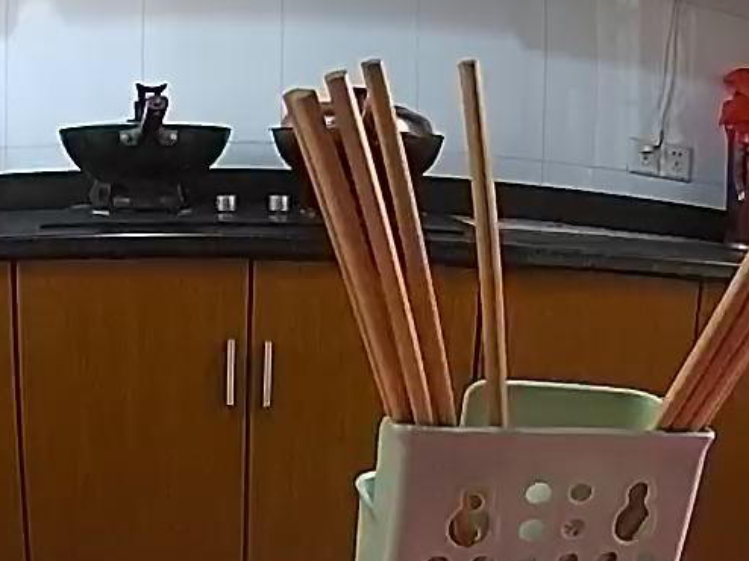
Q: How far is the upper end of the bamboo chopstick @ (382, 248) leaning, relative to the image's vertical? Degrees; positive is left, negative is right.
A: 15
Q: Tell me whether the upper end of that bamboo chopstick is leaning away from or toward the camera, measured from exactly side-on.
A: toward
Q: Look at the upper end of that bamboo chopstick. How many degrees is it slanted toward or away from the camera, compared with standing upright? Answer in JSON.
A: {"direction": "toward", "degrees": 22}
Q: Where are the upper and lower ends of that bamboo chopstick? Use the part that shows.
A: (333, 71) and (427, 427)
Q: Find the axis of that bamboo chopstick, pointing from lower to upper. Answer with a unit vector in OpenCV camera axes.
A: x=-0.22, y=-0.86, z=-0.46
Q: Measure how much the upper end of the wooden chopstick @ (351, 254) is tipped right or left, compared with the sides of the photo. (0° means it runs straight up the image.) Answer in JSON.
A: {"direction": "left", "degrees": 17}
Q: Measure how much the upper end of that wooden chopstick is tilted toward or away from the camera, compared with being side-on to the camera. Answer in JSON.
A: {"direction": "toward", "degrees": 28}
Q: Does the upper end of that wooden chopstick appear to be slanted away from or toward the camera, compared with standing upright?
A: toward
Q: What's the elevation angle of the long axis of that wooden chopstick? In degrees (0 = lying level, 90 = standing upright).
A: 61°
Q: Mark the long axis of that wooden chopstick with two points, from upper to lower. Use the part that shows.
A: (298, 88) and (400, 423)
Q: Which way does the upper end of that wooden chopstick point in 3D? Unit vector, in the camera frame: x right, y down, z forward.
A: x=-0.23, y=-0.85, z=-0.48
